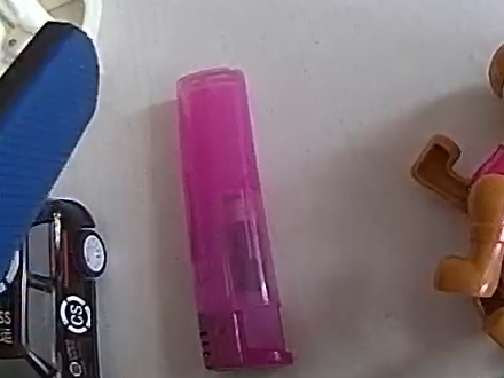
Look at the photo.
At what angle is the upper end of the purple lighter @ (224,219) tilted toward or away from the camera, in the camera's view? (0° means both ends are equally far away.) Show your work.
Ends: upper (210,68); lower (245,368)
Axis, lower to upper (right, down, forward): x=-0.10, y=-0.93, z=0.37
Result: away from the camera by 20 degrees
